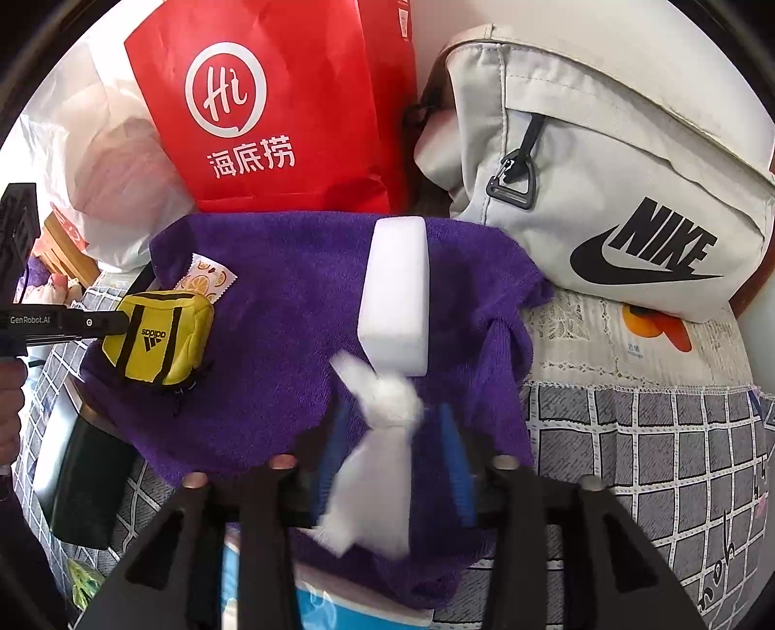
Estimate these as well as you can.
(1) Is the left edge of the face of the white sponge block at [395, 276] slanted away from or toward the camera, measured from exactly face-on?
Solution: Away.
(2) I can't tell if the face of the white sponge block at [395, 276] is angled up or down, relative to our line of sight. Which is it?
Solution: Up.
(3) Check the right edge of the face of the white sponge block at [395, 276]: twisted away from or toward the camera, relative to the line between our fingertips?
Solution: Toward.
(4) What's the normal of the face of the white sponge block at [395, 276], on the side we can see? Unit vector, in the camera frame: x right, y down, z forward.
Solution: [-0.22, -0.51, -0.83]
